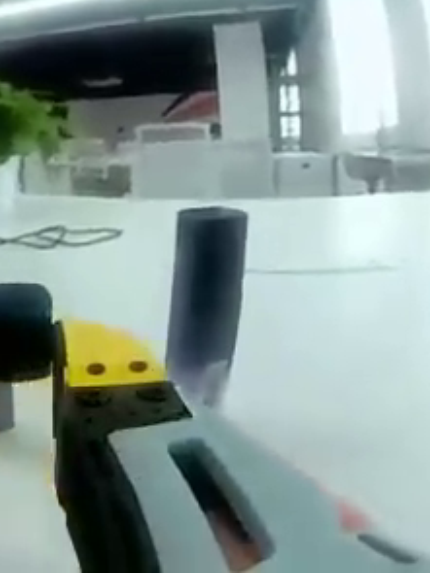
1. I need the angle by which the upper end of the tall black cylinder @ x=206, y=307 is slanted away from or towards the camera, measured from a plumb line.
0 degrees
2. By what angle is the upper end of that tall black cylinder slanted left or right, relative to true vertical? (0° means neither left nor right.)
right by 1 degree
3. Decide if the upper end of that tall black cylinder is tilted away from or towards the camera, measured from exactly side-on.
towards
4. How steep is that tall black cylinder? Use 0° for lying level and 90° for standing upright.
89 degrees
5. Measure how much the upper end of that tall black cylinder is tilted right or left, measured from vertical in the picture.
right by 8 degrees
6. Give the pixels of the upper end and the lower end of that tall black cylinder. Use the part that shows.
x=215, y=208 and x=190, y=403
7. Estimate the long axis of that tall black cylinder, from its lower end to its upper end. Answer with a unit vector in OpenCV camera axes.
x=0.07, y=-0.94, z=-0.32
